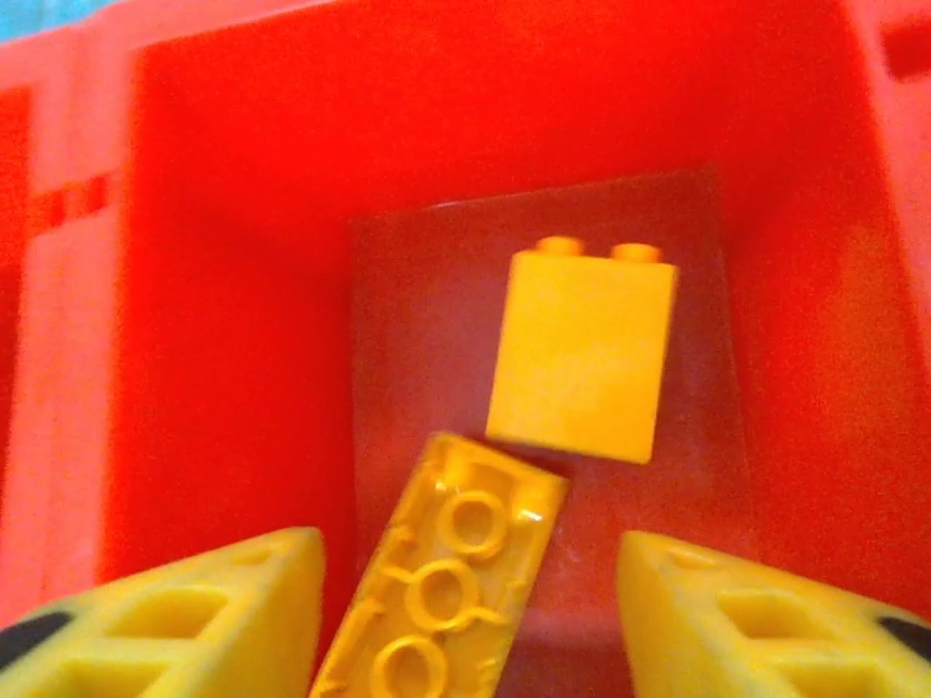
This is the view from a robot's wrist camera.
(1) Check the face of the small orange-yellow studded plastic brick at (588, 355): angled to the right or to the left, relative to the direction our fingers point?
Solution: to the left
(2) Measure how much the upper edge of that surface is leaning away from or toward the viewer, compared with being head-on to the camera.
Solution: away from the viewer by 7 degrees
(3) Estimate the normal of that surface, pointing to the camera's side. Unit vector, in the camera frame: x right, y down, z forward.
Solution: [-0.30, -0.13, -0.95]
